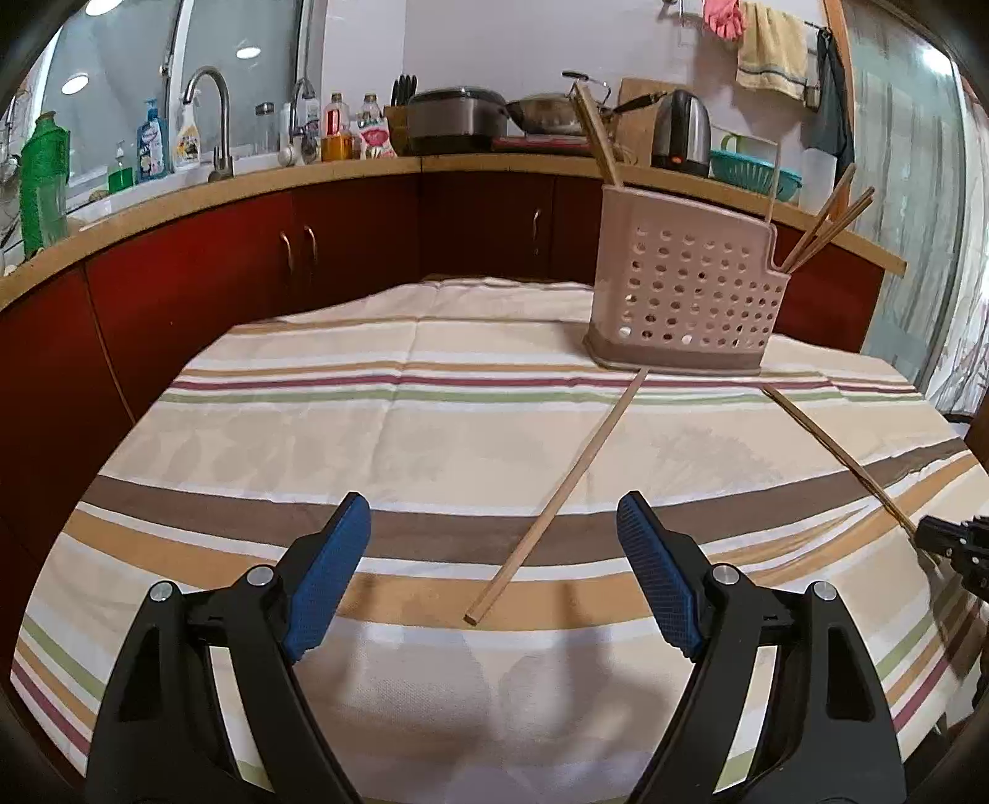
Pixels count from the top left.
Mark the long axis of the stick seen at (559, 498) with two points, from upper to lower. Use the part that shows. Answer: (643, 366) and (466, 622)
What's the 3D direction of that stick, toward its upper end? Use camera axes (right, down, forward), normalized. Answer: (0.55, -0.47, 0.69)
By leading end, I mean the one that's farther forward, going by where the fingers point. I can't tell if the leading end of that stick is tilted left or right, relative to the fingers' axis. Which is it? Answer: Right.
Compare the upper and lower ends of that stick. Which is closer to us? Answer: The lower end.
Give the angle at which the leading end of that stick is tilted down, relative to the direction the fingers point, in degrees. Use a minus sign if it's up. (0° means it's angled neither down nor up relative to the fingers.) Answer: -19
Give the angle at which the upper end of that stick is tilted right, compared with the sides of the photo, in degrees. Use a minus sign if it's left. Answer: 35
